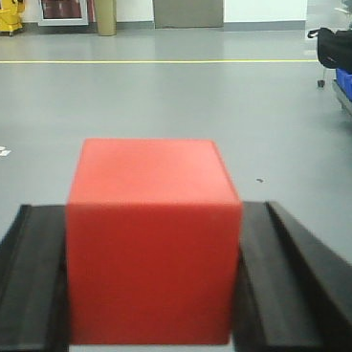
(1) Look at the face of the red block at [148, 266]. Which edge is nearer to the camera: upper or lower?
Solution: The upper edge.
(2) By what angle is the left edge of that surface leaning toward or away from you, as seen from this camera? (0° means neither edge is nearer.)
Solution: Toward me by 1°.
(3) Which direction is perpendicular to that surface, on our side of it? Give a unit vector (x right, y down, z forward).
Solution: (0.07, 0.47, -0.88)
